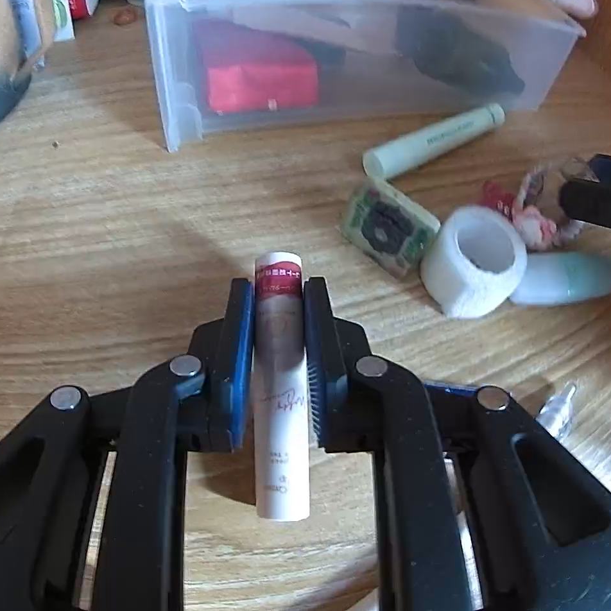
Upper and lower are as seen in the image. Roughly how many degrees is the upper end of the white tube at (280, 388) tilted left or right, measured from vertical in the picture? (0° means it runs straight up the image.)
Left by 2 degrees.
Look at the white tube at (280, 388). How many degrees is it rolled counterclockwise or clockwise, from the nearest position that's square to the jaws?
Counterclockwise by 2 degrees.
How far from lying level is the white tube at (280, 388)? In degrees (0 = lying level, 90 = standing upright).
15 degrees.
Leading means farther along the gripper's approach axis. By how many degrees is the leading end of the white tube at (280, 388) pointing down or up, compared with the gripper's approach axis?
Up by 49 degrees.
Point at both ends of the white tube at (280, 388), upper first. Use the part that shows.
(276, 252) and (285, 521)
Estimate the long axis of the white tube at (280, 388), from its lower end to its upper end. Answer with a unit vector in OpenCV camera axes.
(-0.05, -0.99, 0.16)
